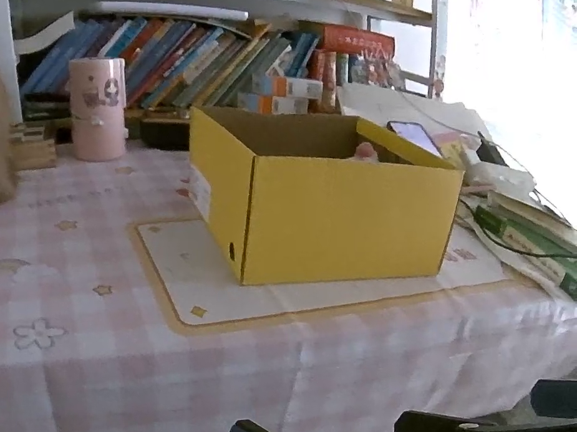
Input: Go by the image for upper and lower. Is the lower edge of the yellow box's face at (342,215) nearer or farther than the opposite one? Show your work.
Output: Normal (right, down, forward): [0.39, 0.41, -0.82]
Result: farther
